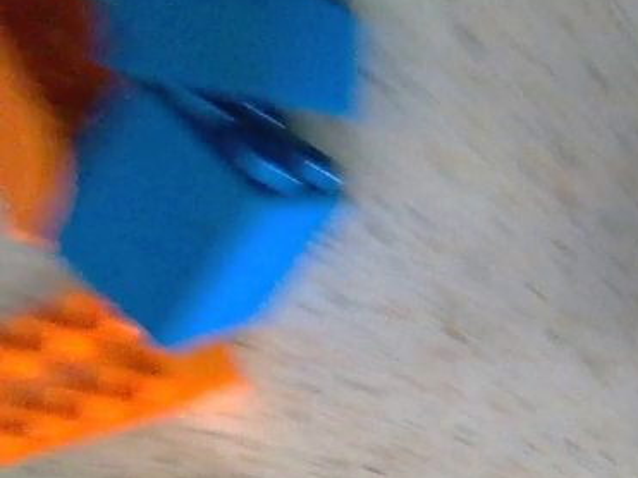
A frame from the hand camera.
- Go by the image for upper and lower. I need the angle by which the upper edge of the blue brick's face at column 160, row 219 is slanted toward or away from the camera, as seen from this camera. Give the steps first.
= Normal (right, down, forward): x=-0.50, y=0.10, z=-0.86
Result: 7° toward the camera
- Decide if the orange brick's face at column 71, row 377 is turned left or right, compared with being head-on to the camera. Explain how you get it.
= Normal (right, down, forward): x=-0.51, y=0.09, z=-0.86
Result: Left
